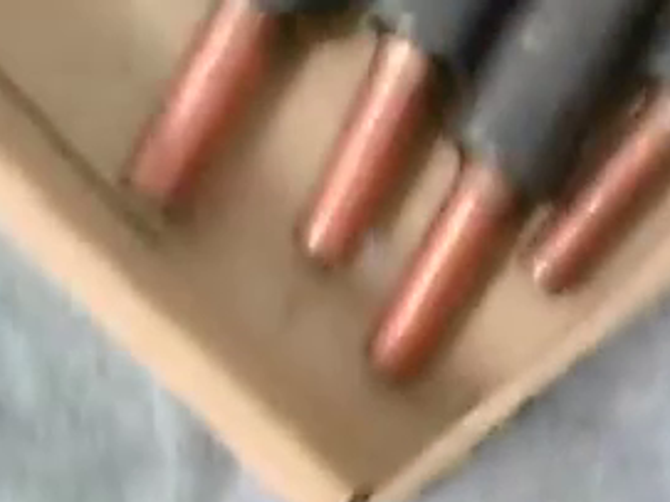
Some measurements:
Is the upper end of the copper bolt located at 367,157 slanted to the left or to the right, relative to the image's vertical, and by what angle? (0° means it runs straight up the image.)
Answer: to the right by 25 degrees
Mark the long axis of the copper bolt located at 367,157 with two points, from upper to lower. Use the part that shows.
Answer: 419,48 and 318,262
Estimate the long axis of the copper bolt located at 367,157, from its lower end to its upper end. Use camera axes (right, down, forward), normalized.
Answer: [0.45, -0.89, -0.10]
